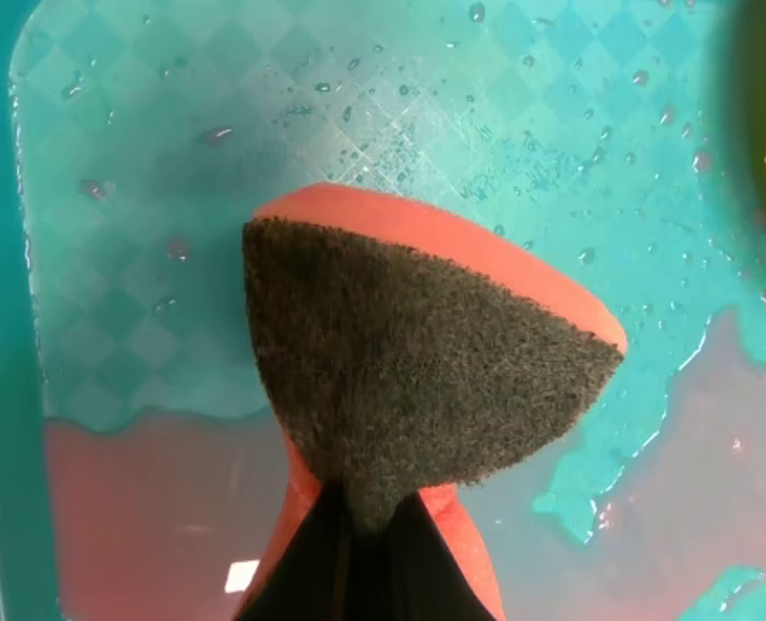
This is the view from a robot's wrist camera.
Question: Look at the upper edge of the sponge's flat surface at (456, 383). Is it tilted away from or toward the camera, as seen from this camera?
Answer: Toward the camera

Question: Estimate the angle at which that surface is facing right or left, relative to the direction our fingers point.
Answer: Right by 8 degrees

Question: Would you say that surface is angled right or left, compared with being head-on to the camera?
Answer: Right

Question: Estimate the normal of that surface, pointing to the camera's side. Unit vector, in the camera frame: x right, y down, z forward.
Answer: (0.16, 0.16, -0.98)

